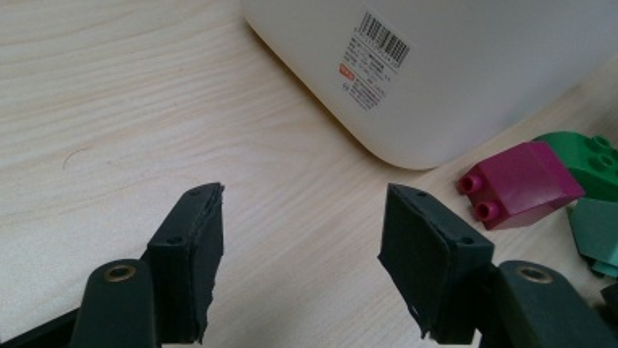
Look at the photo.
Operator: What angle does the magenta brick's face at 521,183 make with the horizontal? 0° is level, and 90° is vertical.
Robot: 41 deg
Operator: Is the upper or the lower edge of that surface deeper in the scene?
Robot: upper
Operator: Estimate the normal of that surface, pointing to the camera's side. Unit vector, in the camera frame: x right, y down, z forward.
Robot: [-0.39, -0.40, -0.83]
